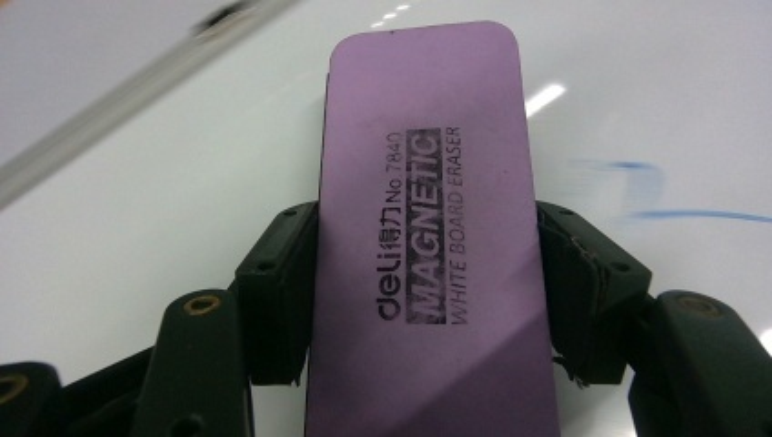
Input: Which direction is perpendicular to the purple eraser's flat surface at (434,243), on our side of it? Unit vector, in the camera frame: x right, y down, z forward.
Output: [-0.11, -0.25, -0.96]
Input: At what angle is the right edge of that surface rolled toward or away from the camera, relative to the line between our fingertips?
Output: toward the camera by 6°
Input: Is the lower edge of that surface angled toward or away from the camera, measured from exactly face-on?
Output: toward the camera
